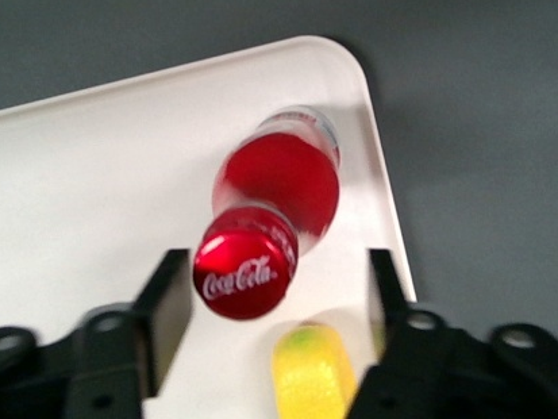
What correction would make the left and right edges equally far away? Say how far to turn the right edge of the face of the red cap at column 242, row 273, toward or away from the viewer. turn it 5° away from the viewer
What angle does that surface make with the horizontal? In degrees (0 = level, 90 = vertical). 4°
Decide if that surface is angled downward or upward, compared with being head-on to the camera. down
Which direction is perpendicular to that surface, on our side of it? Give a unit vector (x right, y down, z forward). x=-0.01, y=0.24, z=-0.97
